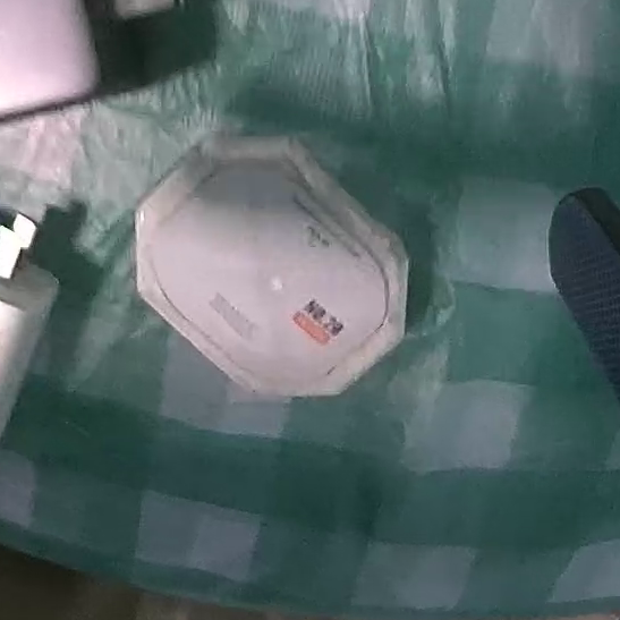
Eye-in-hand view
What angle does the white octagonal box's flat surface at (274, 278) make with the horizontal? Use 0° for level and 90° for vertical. 0°
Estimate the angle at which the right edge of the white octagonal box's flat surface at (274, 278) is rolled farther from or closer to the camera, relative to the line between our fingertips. closer by 4°
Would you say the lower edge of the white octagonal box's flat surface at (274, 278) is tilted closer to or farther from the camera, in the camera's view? farther
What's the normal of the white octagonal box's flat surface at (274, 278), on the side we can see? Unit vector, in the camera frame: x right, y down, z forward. (-0.01, 0.36, -0.93)
